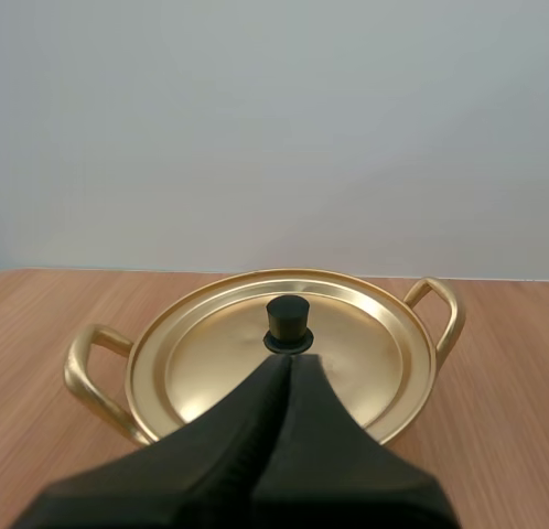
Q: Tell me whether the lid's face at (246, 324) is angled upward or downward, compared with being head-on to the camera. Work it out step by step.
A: Normal (right, down, forward): [-0.04, -0.89, -0.45]
Result: Up.
